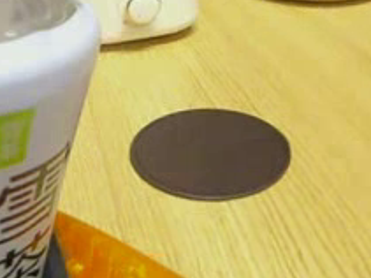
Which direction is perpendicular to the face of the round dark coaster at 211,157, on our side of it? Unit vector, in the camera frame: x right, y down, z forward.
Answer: [0.04, -0.75, -0.66]
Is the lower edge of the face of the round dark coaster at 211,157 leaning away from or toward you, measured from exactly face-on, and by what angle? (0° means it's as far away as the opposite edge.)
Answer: 47 deg toward
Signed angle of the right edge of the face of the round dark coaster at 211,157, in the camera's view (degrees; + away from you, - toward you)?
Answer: 6
